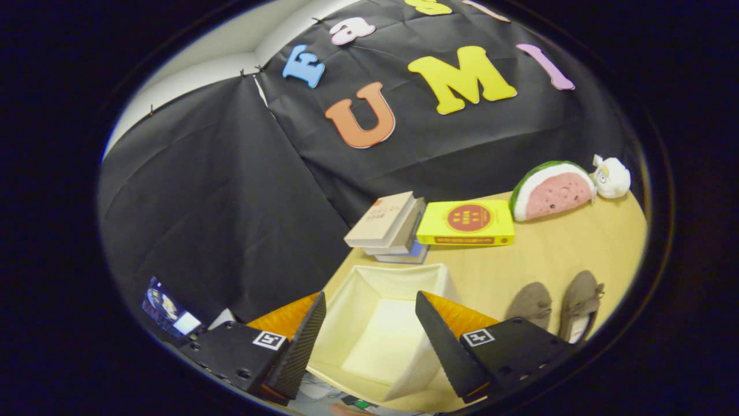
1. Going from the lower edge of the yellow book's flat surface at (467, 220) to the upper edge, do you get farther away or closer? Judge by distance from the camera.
Farther away.
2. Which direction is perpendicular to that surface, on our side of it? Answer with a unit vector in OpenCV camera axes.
x=-0.35, y=-0.80, z=-0.49
